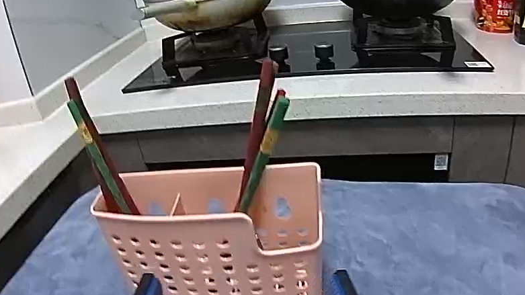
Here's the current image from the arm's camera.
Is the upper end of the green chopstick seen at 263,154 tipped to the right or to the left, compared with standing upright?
right

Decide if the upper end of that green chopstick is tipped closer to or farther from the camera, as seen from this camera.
closer

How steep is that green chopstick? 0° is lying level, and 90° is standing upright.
65°

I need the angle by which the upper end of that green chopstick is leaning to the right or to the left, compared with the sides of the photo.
20° right

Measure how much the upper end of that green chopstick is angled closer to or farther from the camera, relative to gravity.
10° closer

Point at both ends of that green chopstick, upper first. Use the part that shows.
285,96 and 242,212

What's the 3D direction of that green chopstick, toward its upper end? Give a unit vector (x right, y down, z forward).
(0.28, -0.77, -0.57)

